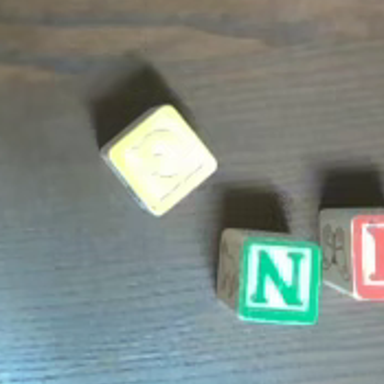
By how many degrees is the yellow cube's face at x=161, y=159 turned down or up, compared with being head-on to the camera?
0 degrees.

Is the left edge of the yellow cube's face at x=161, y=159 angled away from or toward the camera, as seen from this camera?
Toward the camera.

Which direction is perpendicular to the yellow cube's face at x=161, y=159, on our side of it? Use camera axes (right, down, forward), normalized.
(0.22, 0.05, -0.97)

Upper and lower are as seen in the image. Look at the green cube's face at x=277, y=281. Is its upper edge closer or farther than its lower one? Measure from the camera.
Closer.

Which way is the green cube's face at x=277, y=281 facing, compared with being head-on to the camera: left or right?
Right.

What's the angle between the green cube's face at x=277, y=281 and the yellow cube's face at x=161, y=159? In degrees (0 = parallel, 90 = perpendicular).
3 degrees.

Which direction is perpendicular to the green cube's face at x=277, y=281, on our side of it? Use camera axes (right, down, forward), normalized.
(0.22, 0.11, -0.97)

